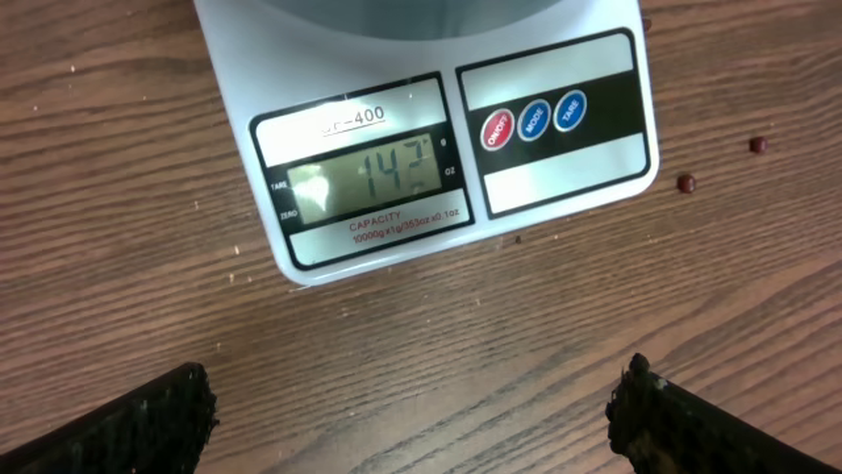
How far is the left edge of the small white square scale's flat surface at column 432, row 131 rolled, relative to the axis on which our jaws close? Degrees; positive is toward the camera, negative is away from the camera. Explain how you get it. Normal (right, down, forward): (0.13, 0.16, -0.98)
Line between the fingertips: (1.00, 0.01, 0.00)
Result: 8
